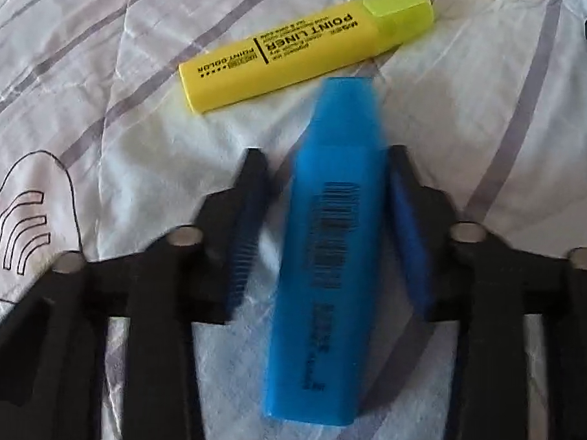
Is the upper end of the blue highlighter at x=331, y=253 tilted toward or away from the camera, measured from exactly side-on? Away
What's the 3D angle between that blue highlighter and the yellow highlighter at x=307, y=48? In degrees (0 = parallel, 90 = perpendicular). 58 deg
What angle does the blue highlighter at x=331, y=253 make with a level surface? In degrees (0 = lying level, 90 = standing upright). 6 deg
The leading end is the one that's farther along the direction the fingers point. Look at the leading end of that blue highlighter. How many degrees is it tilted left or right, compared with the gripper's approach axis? 10 deg right
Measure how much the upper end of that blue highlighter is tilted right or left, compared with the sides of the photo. 8 deg right
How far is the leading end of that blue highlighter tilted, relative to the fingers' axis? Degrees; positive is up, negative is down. 35
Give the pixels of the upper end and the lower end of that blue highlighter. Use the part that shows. x=352, y=77 and x=304, y=424
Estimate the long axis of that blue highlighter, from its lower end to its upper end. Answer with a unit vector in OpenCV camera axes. [0.17, -0.95, 0.27]
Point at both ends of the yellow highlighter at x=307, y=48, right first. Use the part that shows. x=432, y=2 and x=183, y=95
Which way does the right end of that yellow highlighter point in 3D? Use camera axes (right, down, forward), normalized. [0.92, -0.40, 0.02]
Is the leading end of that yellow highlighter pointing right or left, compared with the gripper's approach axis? Right
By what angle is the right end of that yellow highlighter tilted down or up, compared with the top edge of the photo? 20 deg up
